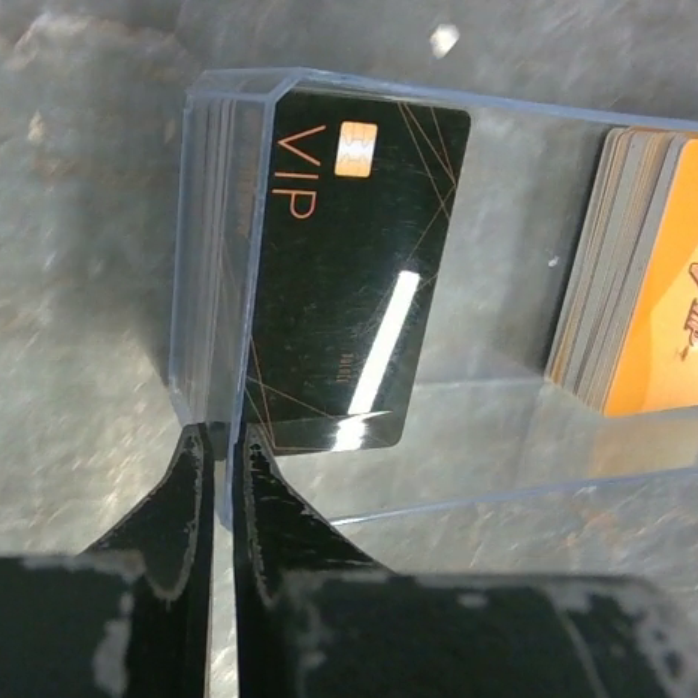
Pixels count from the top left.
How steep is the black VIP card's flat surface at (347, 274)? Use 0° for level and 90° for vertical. 2°
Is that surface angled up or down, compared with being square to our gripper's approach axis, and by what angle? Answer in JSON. {"direction": "up", "degrees": 28}
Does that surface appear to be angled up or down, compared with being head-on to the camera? down
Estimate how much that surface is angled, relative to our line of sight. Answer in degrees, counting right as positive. 28
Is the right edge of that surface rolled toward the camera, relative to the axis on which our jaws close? no
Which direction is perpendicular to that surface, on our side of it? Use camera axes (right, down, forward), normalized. x=0.46, y=0.35, z=-0.82
